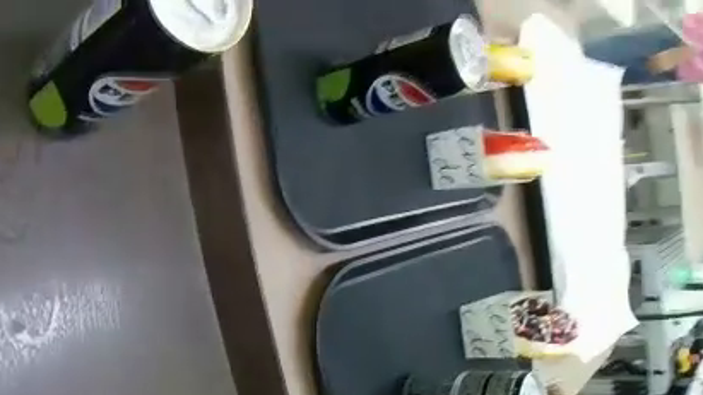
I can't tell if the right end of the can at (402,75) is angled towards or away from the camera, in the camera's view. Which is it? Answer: Towards the camera
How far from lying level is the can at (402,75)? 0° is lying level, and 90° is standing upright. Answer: 85°
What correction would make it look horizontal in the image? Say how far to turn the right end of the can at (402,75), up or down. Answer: Turn it down by 19°
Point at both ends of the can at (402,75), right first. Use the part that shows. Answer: (488,47) and (319,107)
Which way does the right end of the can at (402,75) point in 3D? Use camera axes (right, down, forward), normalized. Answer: x=0.79, y=-0.23, z=-0.57
